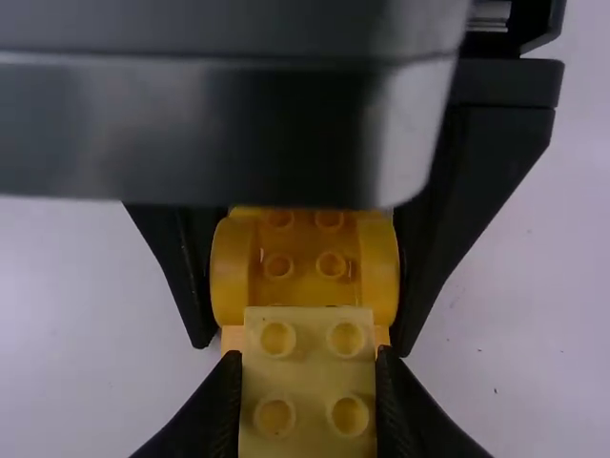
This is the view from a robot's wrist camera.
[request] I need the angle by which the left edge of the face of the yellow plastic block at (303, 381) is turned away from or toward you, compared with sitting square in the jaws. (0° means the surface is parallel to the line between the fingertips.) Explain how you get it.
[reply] Normal (right, down, forward): x=0.03, y=-0.38, z=-0.93
Line between the fingertips: x=1.00, y=-0.01, z=-0.01
Result: 3° toward
